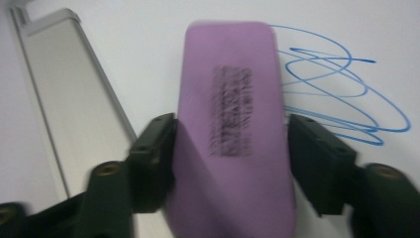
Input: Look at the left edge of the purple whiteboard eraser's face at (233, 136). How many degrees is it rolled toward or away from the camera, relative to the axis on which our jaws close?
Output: away by 3°
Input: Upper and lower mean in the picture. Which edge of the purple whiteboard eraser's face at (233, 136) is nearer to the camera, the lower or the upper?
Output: lower
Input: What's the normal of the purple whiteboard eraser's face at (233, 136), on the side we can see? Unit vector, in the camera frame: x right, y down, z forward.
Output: x=-0.04, y=-0.34, z=-0.94
